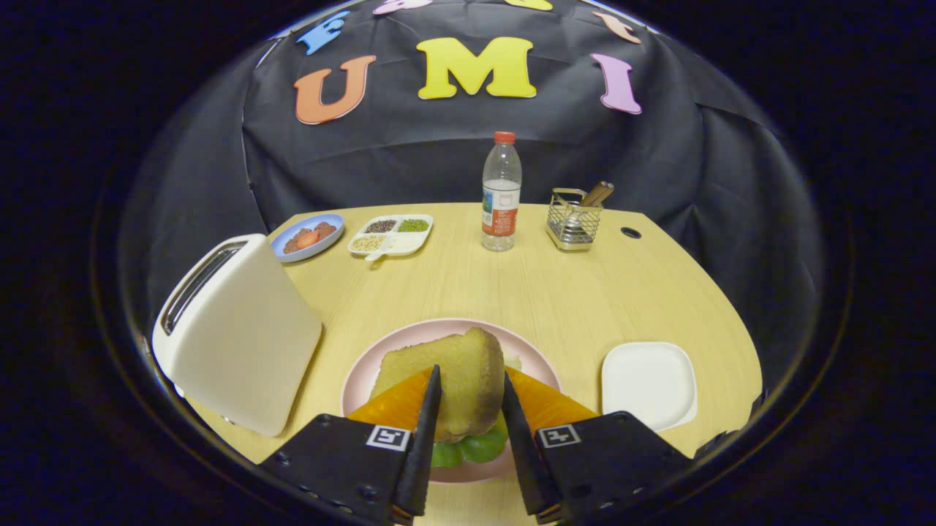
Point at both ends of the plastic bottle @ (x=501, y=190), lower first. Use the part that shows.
(x=496, y=251) and (x=505, y=131)
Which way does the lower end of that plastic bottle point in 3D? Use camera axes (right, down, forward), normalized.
x=-0.01, y=0.85, z=0.53
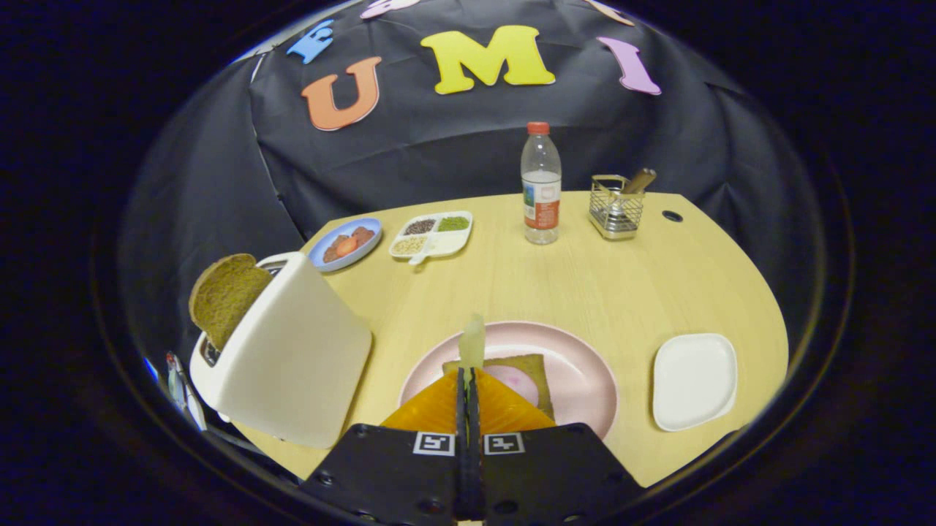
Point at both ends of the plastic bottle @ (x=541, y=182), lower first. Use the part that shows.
(x=540, y=244) and (x=538, y=122)
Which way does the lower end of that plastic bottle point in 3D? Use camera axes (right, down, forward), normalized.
x=0.13, y=0.81, z=0.57
